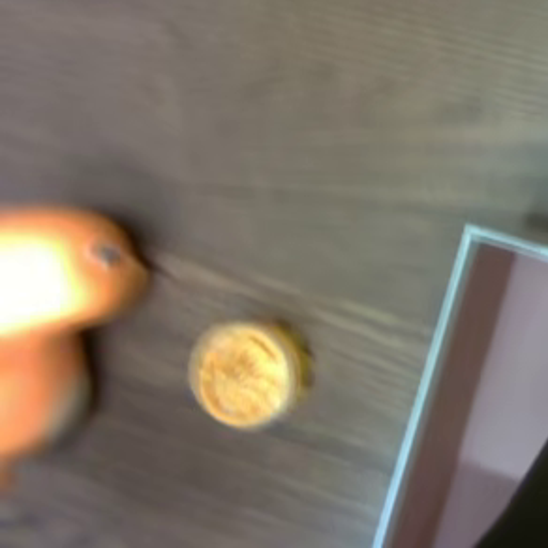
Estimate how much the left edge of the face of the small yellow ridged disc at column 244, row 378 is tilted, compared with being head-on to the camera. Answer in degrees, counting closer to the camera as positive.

-36

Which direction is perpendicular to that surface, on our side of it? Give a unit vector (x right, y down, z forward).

[-0.56, 0.02, -0.83]

